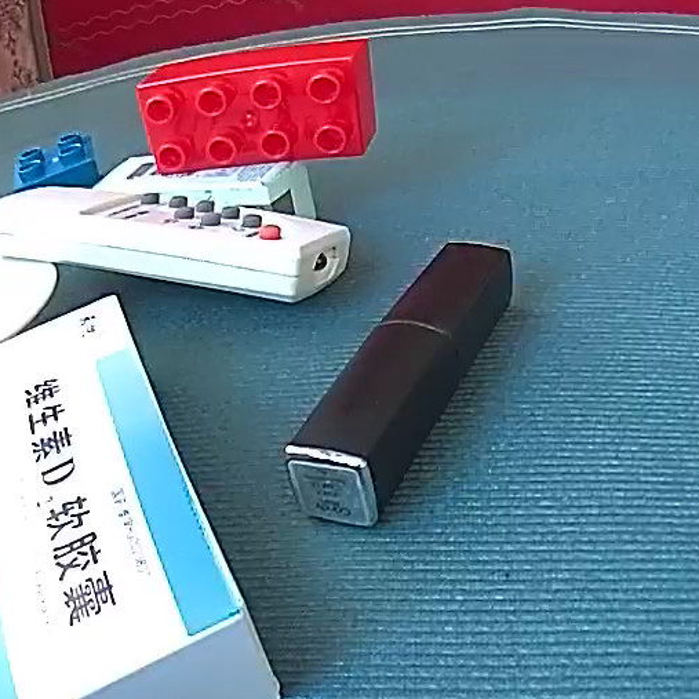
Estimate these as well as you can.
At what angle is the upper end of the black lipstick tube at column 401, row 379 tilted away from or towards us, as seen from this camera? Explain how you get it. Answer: Ends: upper column 496, row 243; lower column 312, row 519
Axis, lower to upper (right, down, forward): x=0.42, y=-0.56, z=0.72
Result: away by 48°
